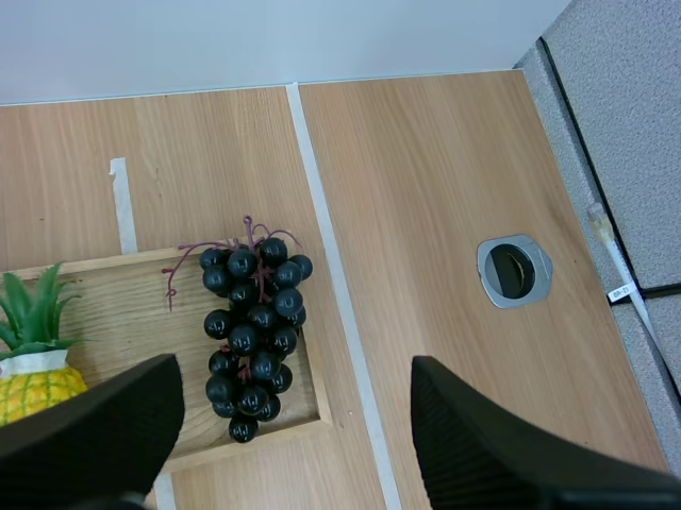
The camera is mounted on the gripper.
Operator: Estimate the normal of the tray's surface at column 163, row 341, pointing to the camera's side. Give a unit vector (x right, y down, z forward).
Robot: [0.20, -0.25, -0.95]
